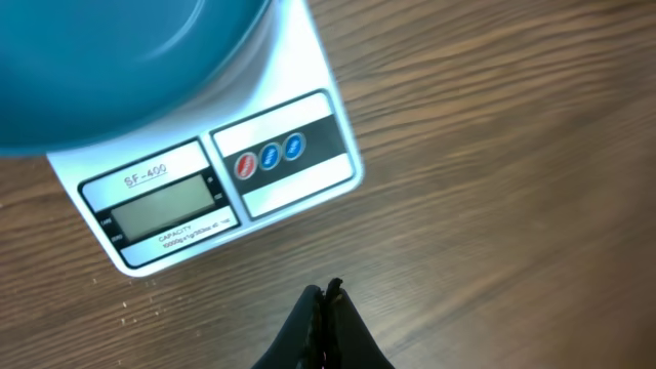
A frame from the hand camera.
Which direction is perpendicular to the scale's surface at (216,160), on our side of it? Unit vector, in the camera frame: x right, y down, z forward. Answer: [0.19, 0.25, -0.95]
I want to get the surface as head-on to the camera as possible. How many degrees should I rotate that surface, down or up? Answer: Turn it up by 10°.
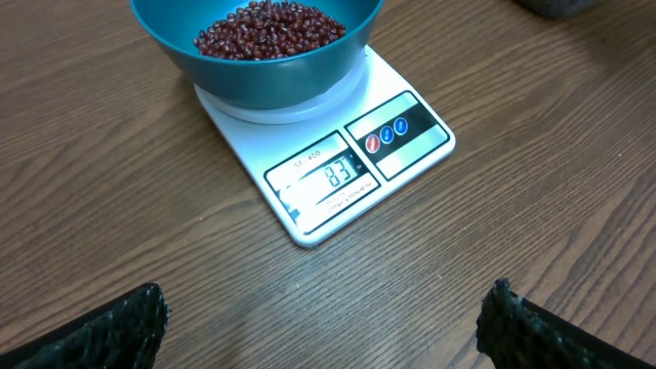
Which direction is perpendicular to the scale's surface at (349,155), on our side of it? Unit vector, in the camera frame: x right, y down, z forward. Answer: [0.07, -0.37, -0.93]
